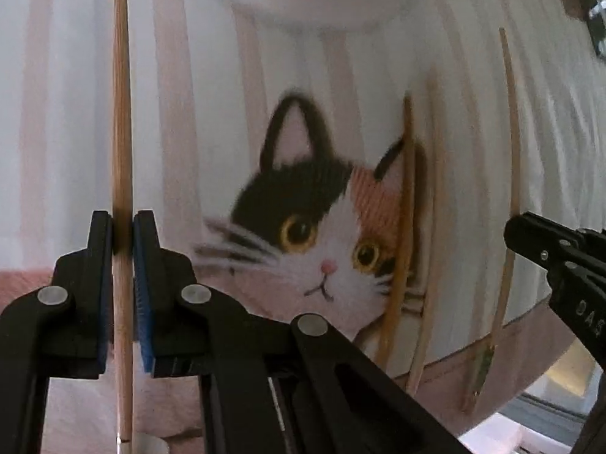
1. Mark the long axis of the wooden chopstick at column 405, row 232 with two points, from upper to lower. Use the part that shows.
column 406, row 92 and column 378, row 369
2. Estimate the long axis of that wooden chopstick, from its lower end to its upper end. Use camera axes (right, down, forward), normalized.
x=0.08, y=-1.00, z=-0.02
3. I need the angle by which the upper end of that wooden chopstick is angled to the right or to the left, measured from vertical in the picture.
Right by 6 degrees
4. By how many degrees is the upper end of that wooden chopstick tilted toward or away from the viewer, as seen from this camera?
Toward by 2 degrees
